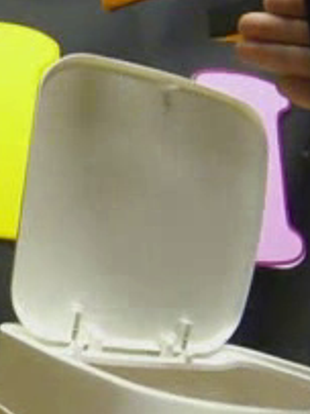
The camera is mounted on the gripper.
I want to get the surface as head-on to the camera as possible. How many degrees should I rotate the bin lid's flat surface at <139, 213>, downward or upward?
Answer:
turn it up by 5 deg
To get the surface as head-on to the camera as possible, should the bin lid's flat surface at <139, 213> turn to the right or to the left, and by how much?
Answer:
turn it left by 31 deg
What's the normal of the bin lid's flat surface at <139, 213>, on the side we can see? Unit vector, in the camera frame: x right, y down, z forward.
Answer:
x=0.54, y=0.06, z=-0.84
